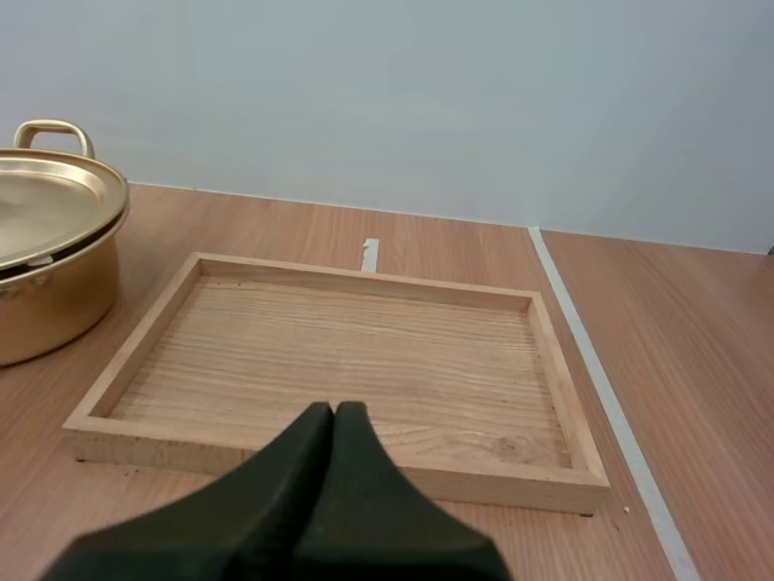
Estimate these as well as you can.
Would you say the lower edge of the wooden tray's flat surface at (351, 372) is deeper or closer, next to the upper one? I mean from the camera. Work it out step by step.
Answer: Normal (right, down, forward): (0.11, -0.80, -0.59)
Result: closer
